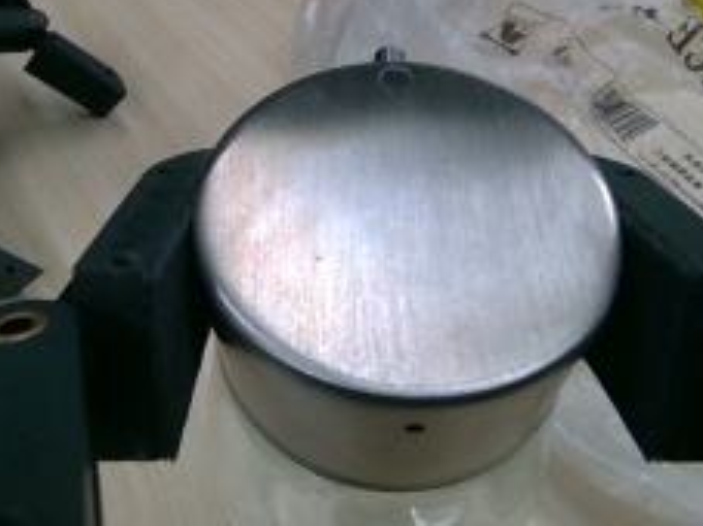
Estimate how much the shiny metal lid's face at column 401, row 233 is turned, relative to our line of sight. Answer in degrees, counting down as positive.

-34

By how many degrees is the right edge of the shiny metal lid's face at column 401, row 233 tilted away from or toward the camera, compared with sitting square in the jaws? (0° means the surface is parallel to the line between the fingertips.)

1 deg away

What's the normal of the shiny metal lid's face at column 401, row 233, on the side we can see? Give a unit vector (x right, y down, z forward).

x=0.05, y=-0.52, z=-0.86

